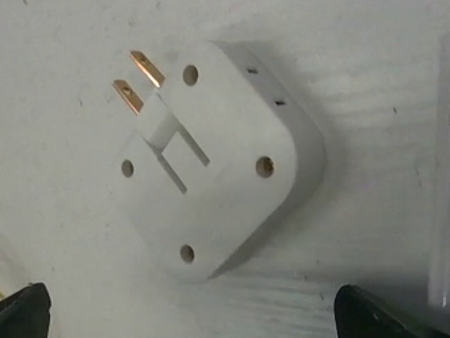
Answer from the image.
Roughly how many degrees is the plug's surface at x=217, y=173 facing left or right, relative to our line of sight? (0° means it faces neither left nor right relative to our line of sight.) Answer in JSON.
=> {"direction": "left", "degrees": 38}
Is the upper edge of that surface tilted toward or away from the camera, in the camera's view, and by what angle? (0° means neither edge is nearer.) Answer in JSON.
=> {"direction": "toward", "degrees": 7}
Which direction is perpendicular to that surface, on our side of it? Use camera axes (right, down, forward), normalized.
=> [-0.60, 0.09, -0.79]
